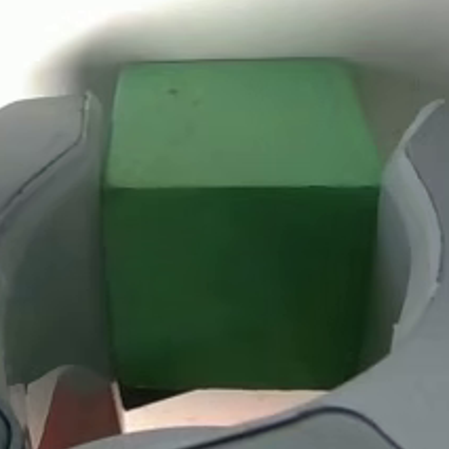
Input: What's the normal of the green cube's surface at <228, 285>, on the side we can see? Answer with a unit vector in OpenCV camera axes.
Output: (0.03, 0.49, -0.87)
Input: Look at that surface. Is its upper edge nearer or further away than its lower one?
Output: nearer
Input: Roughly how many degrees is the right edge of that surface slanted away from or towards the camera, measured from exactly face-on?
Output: away from the camera by 2°
